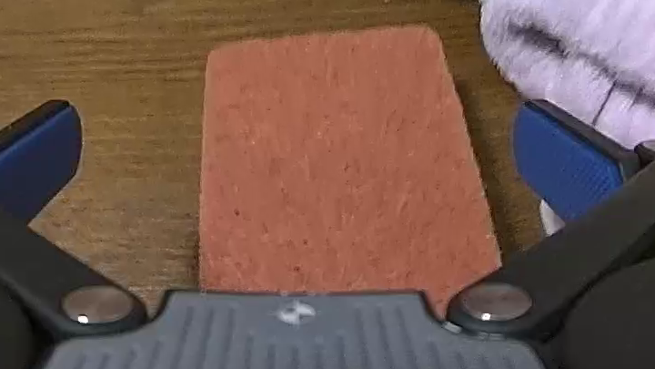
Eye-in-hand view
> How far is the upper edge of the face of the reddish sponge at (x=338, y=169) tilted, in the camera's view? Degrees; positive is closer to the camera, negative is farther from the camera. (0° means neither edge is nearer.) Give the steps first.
Normal (right, down, forward): x=-0.09, y=-0.55, z=-0.83
Result: -34
